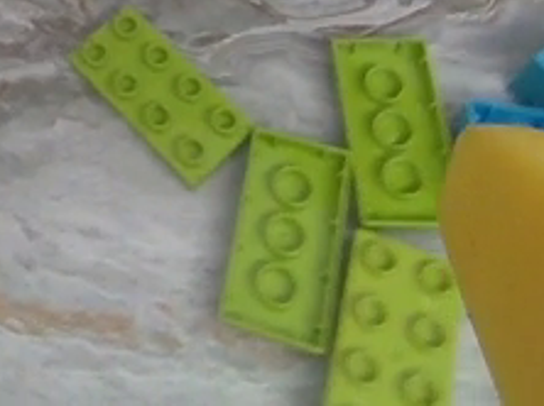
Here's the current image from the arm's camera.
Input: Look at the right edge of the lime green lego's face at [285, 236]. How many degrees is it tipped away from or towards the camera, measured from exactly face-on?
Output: 6° away
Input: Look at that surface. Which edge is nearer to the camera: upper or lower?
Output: Lower
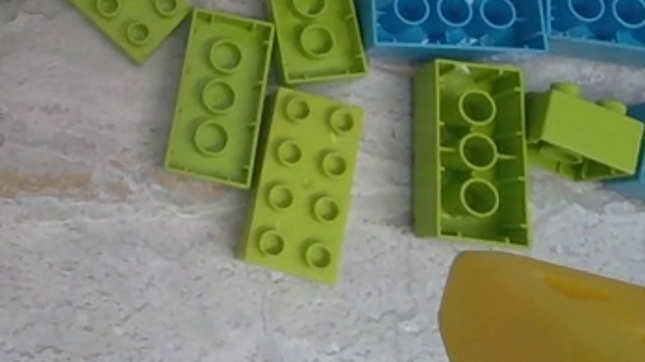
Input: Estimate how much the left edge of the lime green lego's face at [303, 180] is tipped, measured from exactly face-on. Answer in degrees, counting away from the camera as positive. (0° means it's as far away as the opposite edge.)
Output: -15
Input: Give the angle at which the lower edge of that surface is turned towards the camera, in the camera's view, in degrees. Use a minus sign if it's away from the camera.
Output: 6
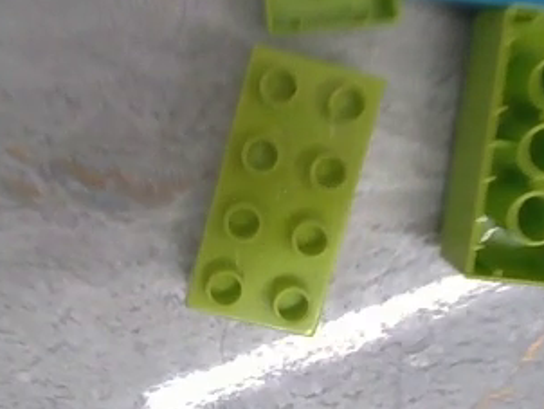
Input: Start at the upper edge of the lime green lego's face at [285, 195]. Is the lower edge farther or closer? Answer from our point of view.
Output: Farther
